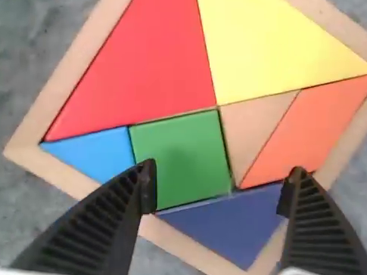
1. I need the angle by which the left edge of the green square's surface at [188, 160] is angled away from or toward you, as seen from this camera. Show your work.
Normal (right, down, forward): [0.07, 0.16, -0.99]
Result: 5 degrees toward me
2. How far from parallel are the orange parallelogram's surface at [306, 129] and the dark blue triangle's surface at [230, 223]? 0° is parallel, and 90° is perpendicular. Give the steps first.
Normal (right, down, forward): [0.09, 0.16, -0.98]
Other normal: [0.07, 0.18, -0.98]
Result: 1 degree
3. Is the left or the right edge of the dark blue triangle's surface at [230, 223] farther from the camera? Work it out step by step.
Normal (right, down, forward): [0.07, 0.18, -0.98]
Result: the right edge
